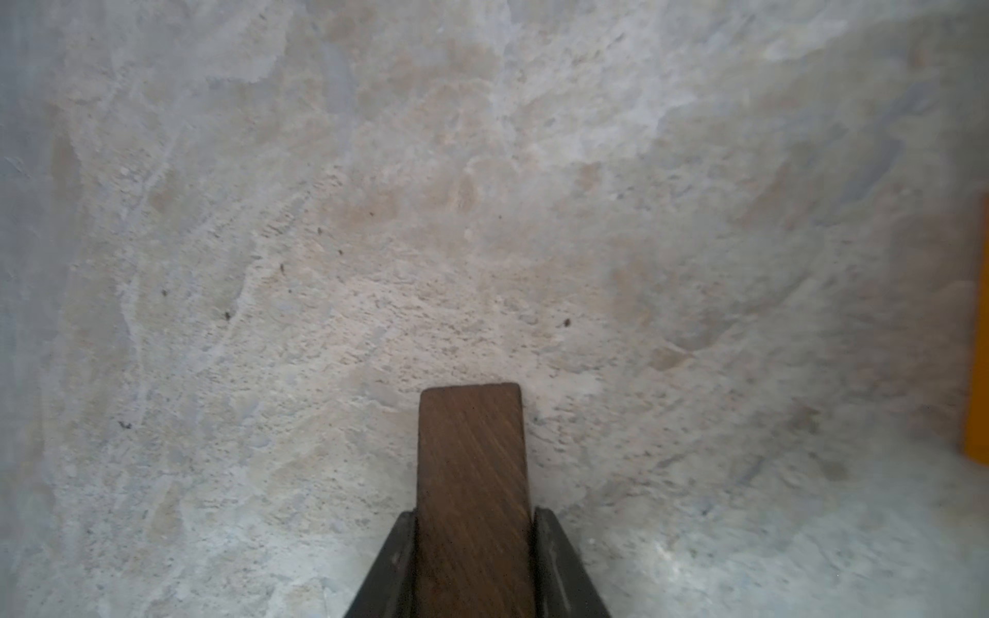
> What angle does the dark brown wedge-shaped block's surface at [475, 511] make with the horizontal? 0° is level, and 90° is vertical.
27°.
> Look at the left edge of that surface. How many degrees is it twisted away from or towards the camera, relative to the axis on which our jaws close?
Away by 2°.
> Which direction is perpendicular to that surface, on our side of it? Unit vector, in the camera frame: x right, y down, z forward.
[0.03, -0.46, -0.89]
